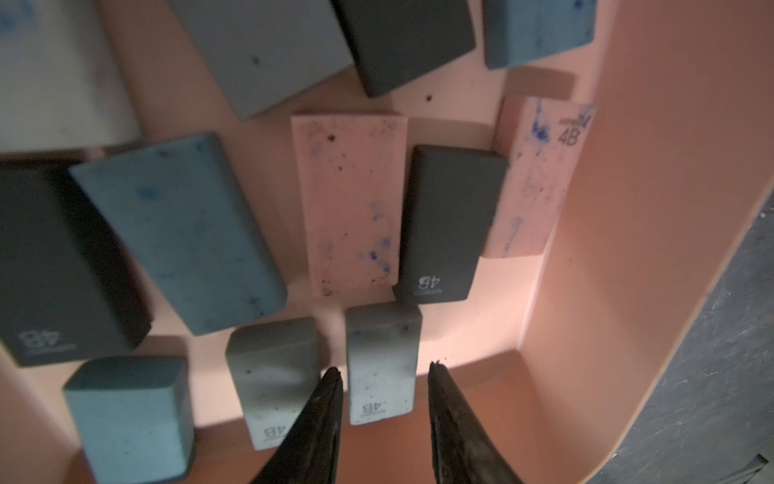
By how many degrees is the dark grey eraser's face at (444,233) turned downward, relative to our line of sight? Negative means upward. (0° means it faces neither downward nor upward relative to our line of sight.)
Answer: 29
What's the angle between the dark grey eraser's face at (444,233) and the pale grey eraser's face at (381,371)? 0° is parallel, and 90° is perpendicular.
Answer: 1 degree.
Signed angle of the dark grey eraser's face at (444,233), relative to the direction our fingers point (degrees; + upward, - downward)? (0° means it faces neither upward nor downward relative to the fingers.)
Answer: 0
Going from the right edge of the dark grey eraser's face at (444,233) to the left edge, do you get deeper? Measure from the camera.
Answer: No.
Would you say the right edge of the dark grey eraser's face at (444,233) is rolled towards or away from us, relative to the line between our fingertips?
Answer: Away.
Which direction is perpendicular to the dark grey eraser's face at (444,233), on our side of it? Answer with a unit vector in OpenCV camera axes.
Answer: x=0.23, y=0.46, z=-0.86
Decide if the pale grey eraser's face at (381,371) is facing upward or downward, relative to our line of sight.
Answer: Down.
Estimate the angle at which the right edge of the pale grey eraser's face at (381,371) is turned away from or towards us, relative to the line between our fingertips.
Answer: 13 degrees away.
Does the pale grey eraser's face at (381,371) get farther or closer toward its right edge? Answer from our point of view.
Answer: Farther.
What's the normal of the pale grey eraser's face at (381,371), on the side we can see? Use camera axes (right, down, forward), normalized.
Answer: x=0.22, y=0.46, z=-0.86
